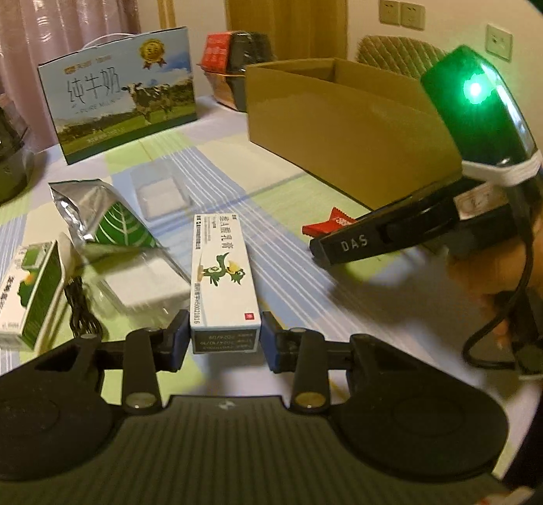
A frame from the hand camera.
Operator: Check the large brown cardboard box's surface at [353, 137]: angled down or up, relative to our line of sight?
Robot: Down
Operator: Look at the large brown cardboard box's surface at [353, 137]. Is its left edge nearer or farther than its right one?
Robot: Farther
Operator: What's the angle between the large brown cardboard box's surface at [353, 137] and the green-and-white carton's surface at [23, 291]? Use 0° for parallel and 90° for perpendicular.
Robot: 87 degrees
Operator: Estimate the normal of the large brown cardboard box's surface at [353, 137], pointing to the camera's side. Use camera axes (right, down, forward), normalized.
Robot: x=-0.78, y=0.45, z=-0.43
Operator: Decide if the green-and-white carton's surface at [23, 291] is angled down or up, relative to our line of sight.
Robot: Up
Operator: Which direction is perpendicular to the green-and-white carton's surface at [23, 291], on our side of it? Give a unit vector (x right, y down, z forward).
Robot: x=0.06, y=-0.70, z=-0.71
